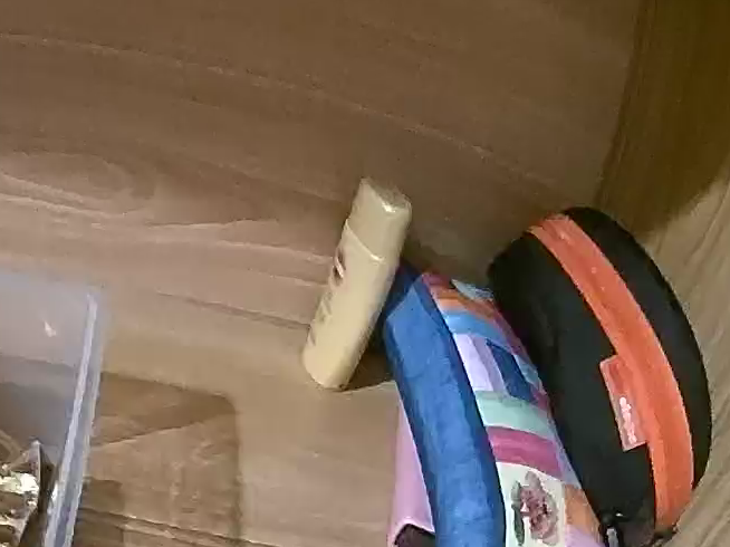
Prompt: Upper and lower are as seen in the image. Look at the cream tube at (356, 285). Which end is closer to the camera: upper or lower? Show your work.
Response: Ends: upper (388, 185); lower (319, 383)
Axis, lower to upper (right, down, forward): x=0.35, y=-0.85, z=-0.41
Result: upper

